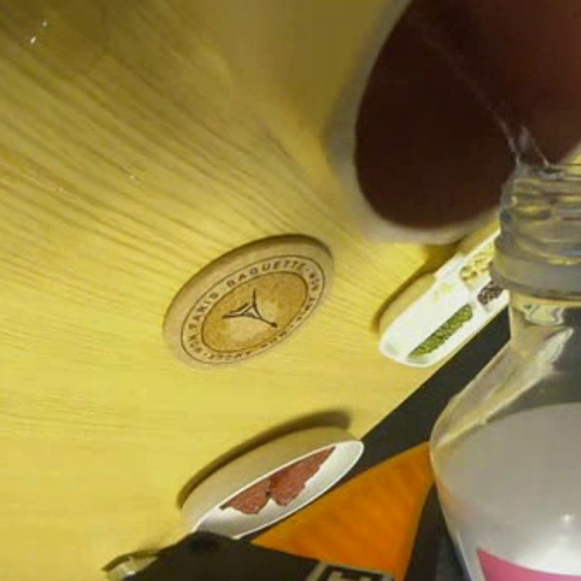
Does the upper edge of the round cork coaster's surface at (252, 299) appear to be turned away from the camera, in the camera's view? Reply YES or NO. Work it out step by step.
Normal (right, down, forward): [0.56, 0.62, -0.55]
Result: NO
